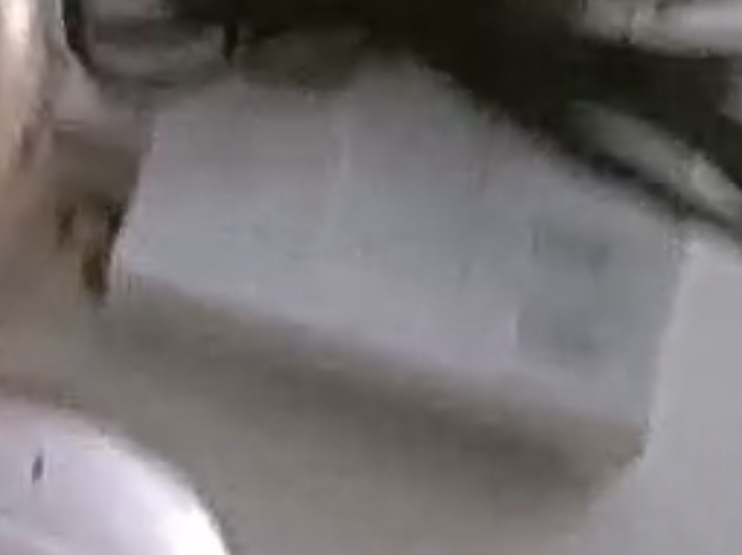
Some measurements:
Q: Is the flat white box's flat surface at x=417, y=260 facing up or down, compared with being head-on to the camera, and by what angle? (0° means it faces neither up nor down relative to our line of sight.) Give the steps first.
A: Normal (right, down, forward): x=0.22, y=-0.44, z=-0.87
Result: Up by 27 degrees.
